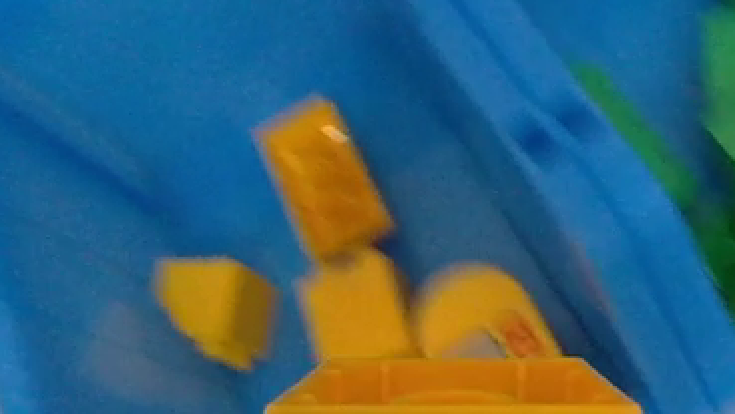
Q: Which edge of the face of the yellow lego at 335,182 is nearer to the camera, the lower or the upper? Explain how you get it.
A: Normal (right, down, forward): (-0.19, -0.45, -0.87)
Result: lower
